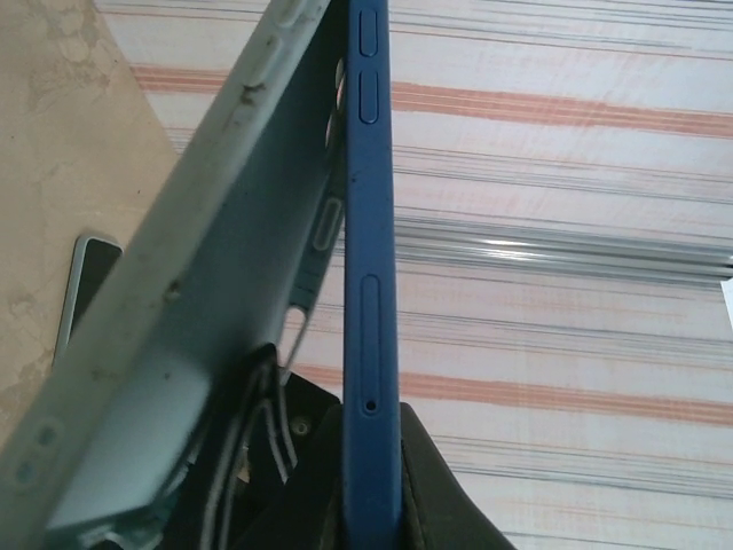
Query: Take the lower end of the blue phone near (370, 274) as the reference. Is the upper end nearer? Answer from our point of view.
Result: no
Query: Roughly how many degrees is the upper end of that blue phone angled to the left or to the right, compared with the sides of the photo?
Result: 1 degree left
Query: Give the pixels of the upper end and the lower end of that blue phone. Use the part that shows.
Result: (367, 0) and (373, 549)
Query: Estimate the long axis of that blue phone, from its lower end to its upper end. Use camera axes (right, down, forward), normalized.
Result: [-0.01, -0.95, 0.31]
